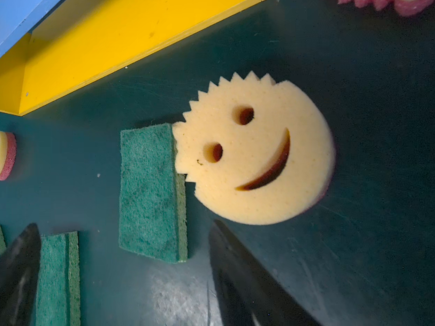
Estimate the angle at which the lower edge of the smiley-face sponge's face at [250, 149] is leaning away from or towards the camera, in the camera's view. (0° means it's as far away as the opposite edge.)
6° towards the camera
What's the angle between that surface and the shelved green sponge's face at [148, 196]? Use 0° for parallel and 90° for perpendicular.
1°
